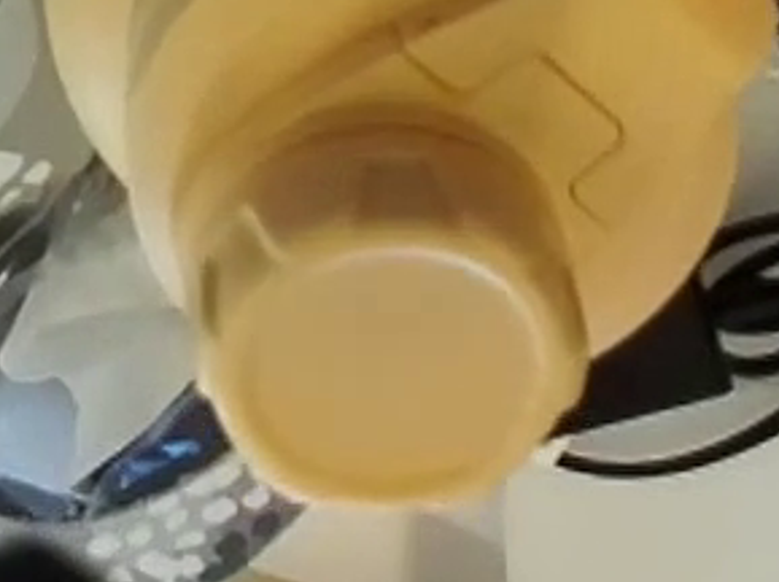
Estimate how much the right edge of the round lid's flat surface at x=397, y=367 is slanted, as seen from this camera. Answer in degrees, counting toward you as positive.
-6
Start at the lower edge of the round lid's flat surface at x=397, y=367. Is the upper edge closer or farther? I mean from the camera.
Closer.
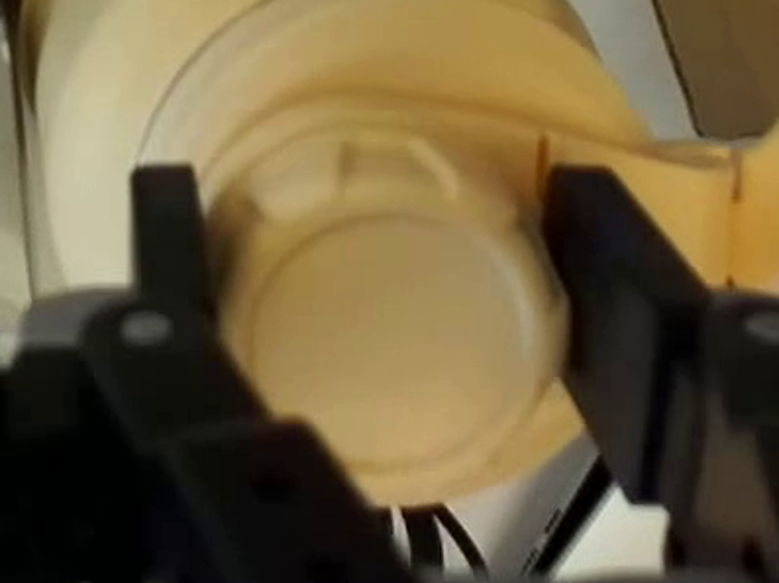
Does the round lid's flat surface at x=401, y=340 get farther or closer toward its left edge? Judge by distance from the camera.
Closer.
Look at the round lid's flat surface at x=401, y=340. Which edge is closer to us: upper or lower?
The upper edge.
